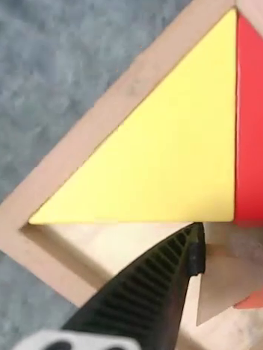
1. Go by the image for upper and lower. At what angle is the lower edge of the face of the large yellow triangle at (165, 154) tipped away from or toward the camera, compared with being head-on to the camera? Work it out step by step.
Normal (right, down, forward): x=-0.19, y=0.19, z=-0.96
Result: Away from the camera by 7°.
